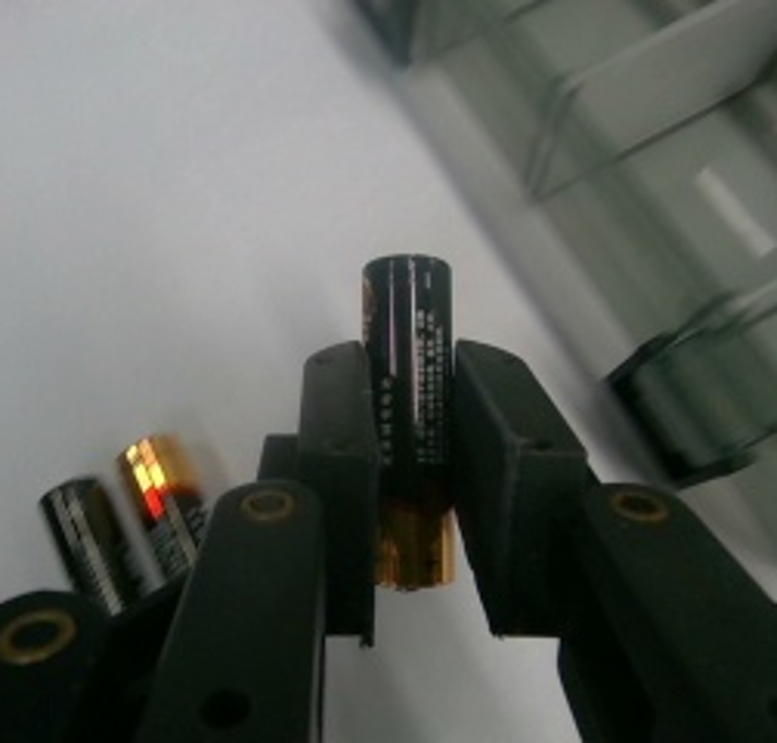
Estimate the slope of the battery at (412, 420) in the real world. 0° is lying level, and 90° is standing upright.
8°
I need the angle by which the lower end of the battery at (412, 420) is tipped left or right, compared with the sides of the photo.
3° right
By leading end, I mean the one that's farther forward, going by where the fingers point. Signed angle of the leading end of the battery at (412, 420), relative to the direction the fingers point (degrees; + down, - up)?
-65
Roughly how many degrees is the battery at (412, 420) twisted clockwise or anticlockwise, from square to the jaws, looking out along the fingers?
2° anticlockwise
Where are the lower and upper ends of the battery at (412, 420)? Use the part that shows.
(420, 589) and (405, 256)
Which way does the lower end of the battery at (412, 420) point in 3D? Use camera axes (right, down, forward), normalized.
(0.04, 0.99, -0.12)
